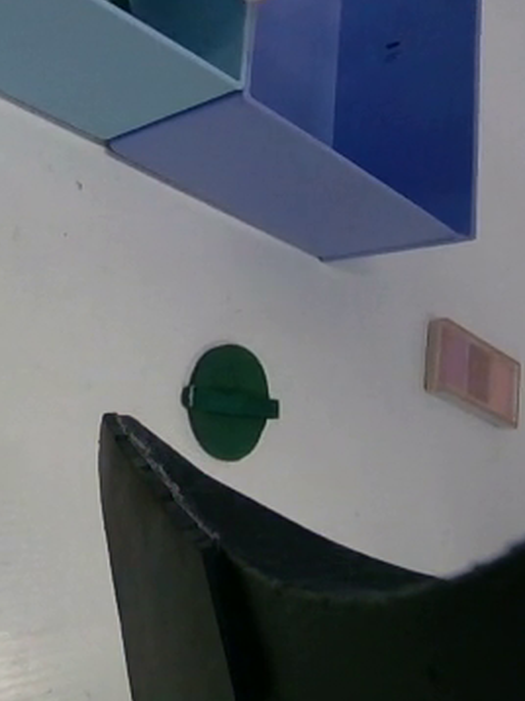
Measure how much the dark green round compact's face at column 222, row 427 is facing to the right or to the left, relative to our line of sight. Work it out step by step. Normal (right, down, forward): (0.78, -0.07, -0.62)
Result: 49 deg right
